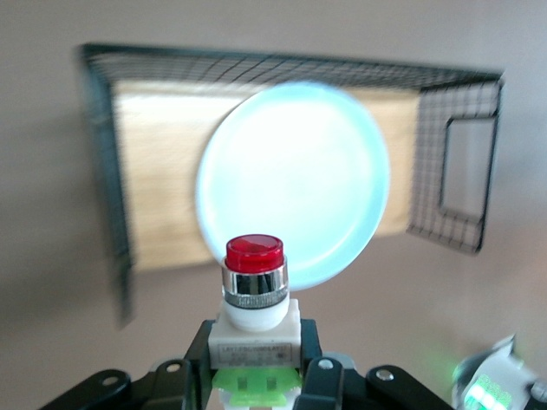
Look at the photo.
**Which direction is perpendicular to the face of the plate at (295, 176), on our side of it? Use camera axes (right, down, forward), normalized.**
[0.31, 0.22, -0.93]

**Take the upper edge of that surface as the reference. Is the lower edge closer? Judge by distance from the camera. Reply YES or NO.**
NO

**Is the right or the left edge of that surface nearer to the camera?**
Left.

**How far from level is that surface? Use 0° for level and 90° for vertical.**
3°.

